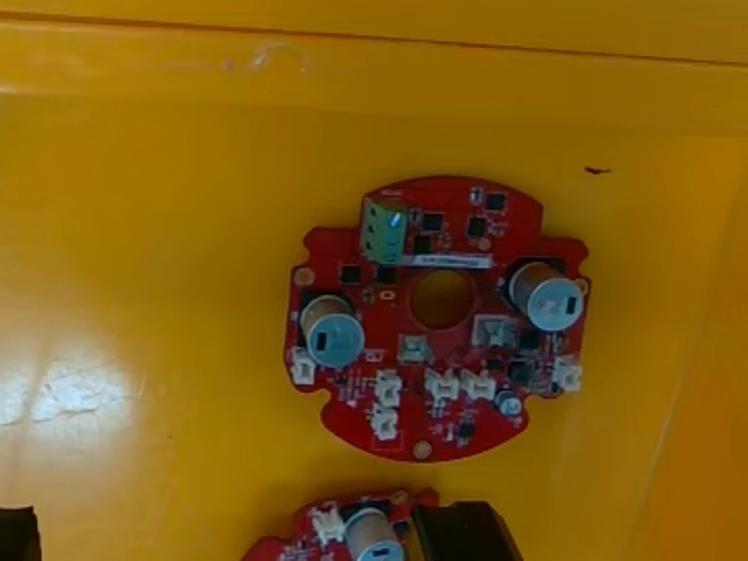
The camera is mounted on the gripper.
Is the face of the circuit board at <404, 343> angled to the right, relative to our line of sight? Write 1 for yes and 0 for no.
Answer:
1
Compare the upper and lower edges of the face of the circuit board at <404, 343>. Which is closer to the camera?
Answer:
the upper edge
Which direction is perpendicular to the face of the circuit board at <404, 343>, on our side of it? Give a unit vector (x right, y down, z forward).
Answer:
x=0.22, y=0.34, z=-0.92
